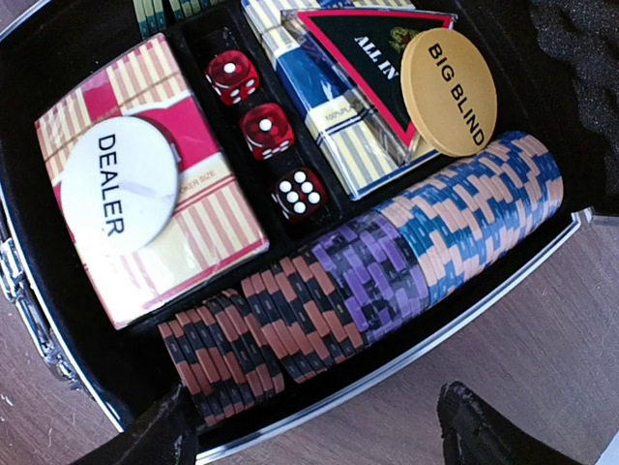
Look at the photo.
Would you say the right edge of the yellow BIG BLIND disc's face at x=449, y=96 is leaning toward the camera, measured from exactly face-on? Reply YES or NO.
NO
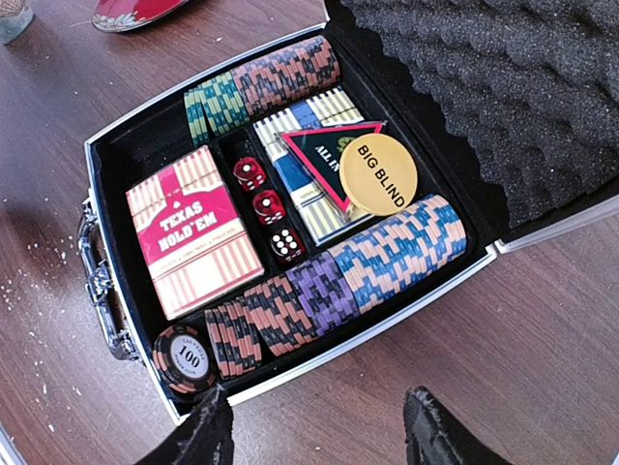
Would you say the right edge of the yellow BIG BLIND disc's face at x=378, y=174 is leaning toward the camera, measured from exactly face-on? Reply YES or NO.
NO
